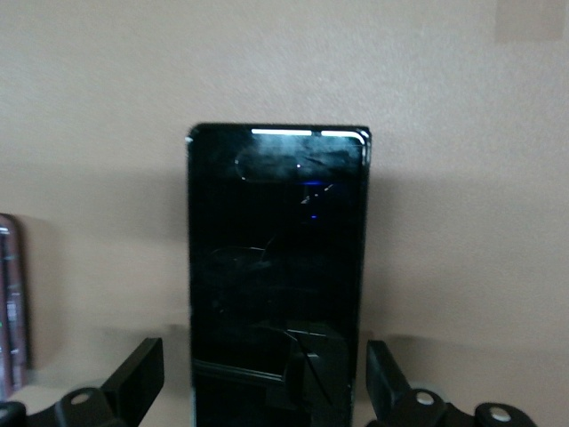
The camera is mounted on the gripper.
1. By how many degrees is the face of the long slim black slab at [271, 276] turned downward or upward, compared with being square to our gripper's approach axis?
6 degrees downward
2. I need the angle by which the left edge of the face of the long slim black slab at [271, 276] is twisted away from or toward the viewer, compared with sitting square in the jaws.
6 degrees away from the viewer
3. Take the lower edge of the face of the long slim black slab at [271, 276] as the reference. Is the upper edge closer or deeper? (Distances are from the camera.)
closer
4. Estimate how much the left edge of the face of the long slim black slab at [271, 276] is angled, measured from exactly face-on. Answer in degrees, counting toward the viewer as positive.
-9
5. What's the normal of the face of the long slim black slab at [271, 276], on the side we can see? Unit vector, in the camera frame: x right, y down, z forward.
x=-0.11, y=0.17, z=-0.98
